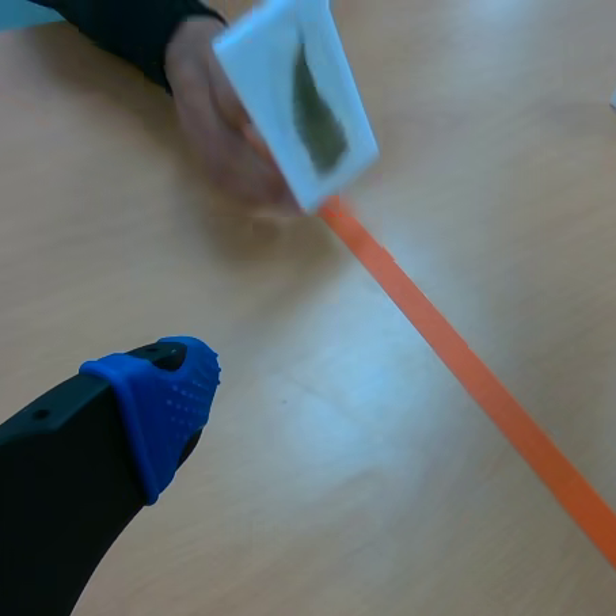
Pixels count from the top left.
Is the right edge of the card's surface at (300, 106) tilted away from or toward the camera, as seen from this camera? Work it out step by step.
Normal (right, down, forward): [0.44, 0.53, -0.72]
Result: Away from the camera
